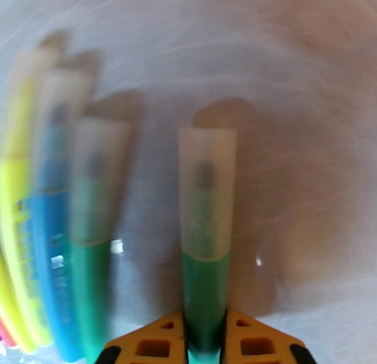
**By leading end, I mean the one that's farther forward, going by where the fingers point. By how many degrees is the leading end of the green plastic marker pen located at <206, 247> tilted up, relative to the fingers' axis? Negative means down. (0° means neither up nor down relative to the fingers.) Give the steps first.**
Ends: upper <208, 128>; lower <202, 363>
Axis, lower to upper (right, down, forward): [0.01, -1.00, -0.08]
Fingers: [0.04, -0.41, 0.91]
Result: 71

